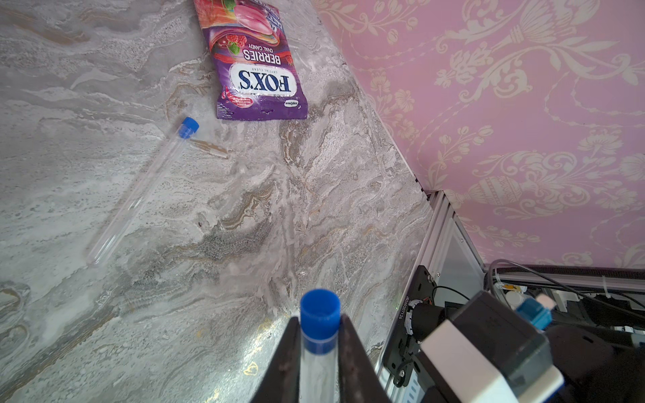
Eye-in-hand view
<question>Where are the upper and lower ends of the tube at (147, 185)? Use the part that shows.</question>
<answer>(194, 120) and (90, 265)</answer>
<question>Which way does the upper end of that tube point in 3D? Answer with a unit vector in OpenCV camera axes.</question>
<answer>[0.32, -0.86, 0.40]</answer>
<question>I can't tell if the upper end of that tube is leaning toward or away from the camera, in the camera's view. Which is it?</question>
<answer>Away from the camera</answer>
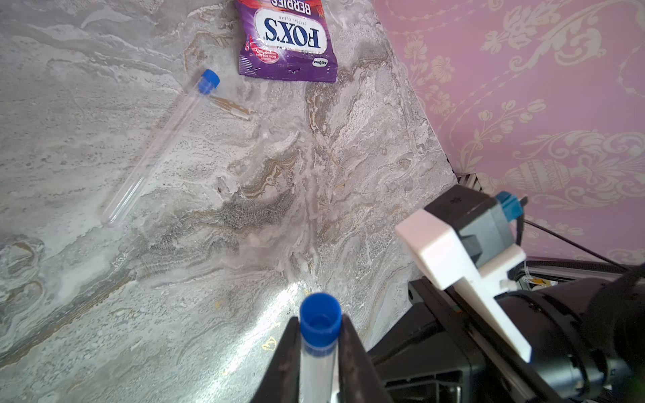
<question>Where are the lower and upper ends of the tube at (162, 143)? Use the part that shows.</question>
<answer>(106, 225) and (213, 71)</answer>
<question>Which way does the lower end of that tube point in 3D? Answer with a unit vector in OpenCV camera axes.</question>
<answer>[-0.38, 0.88, -0.30]</answer>
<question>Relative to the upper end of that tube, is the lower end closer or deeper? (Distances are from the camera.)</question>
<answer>Closer</answer>
